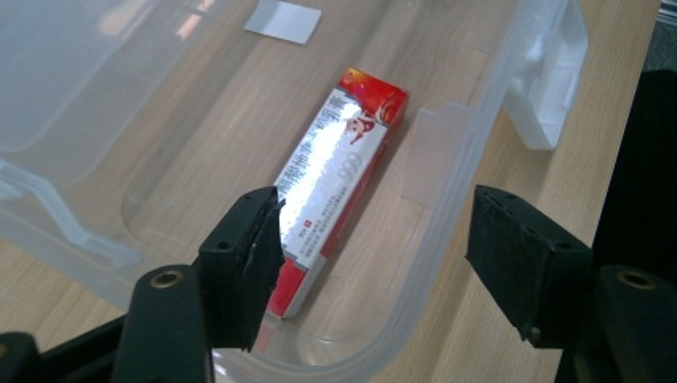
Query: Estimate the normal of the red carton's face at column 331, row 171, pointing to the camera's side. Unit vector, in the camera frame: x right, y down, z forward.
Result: [-0.02, -0.31, -0.95]
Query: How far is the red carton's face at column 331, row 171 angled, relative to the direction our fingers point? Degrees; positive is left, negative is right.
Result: 2
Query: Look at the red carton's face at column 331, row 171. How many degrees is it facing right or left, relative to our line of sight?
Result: 3° left
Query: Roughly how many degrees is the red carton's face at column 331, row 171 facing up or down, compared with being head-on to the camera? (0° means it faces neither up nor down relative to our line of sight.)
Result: 21° up
